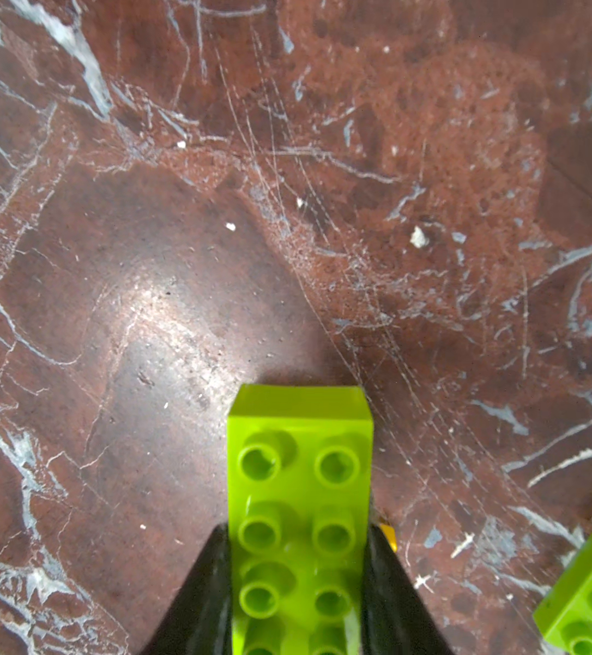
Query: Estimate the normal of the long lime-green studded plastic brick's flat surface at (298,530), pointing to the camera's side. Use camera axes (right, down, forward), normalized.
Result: [-0.03, 0.18, -0.98]
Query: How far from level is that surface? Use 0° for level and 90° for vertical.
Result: 6°.
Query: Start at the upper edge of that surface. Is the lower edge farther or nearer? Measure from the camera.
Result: Farther.
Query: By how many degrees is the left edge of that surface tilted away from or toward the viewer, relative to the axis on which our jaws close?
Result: Away by 2°.
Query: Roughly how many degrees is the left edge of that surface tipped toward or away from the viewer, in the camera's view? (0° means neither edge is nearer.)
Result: Away by 2°.
